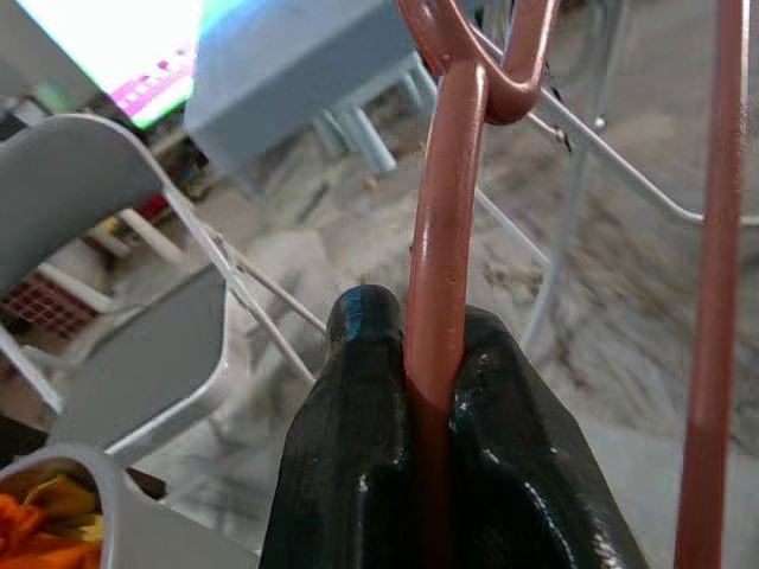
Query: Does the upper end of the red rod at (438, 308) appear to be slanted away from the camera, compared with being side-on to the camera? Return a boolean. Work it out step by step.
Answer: Ends: upper (454, 60); lower (422, 566)
Axis, lower to upper (right, down, forward): (0.09, -0.98, 0.20)
Result: true
